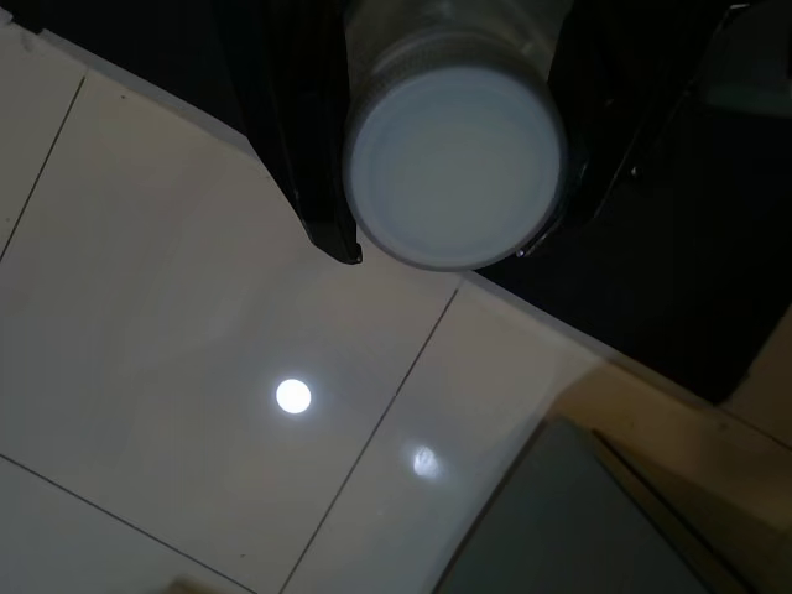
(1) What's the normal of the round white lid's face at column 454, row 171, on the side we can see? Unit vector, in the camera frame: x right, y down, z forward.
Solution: (0.01, 0.59, -0.80)
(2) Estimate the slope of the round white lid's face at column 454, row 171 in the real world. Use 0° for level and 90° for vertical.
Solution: 29 degrees.
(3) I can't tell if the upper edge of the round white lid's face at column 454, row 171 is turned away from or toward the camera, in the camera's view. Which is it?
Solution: Toward.
